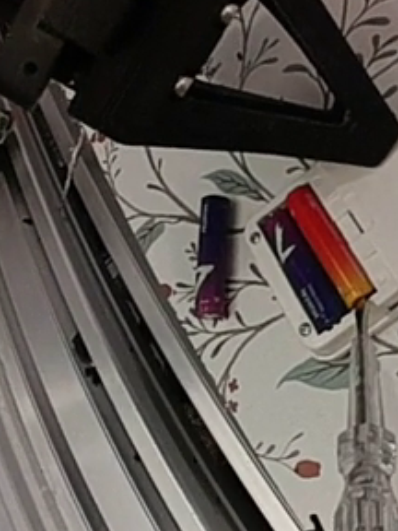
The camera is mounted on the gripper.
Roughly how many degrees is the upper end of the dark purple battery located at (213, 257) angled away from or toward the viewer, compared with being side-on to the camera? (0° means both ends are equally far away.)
20° away
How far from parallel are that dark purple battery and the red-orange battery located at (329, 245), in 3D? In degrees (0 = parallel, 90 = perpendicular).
29°
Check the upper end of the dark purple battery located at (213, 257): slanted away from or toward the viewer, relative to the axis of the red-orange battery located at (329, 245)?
toward
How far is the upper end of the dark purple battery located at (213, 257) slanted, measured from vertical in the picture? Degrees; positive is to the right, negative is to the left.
3
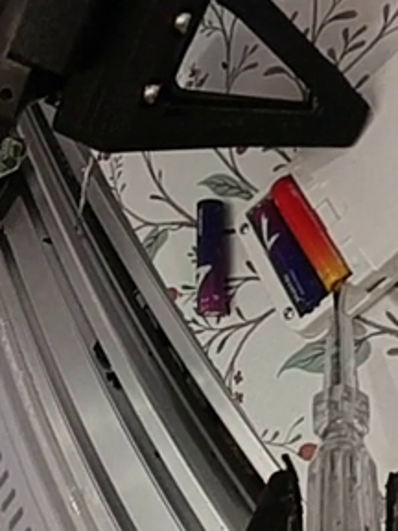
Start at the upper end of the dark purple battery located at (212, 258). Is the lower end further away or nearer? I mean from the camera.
nearer
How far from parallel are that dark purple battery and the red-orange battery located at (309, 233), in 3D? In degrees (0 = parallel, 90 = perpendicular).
26°
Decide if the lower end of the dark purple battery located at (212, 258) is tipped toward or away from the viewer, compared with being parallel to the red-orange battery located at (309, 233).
away
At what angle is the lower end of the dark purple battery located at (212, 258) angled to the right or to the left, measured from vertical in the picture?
1° right
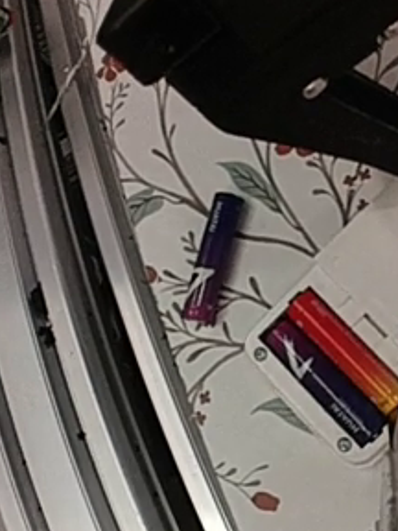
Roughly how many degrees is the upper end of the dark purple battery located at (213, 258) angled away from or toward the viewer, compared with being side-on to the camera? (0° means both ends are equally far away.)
11° away
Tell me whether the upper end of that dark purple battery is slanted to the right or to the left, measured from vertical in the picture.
right
